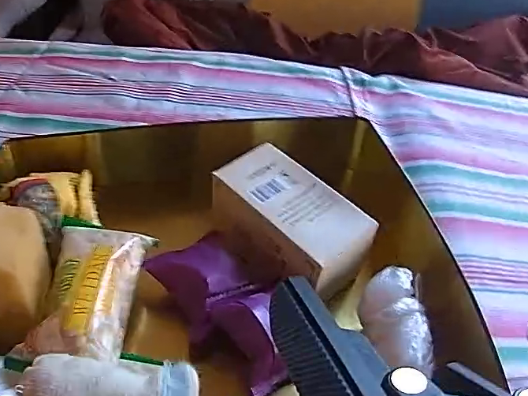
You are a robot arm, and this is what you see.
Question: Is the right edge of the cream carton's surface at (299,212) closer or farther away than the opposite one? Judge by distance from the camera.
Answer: Farther away

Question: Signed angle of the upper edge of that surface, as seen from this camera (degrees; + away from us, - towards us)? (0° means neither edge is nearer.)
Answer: 45

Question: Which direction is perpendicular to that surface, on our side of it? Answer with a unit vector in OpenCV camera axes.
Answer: [0.11, -0.71, -0.69]

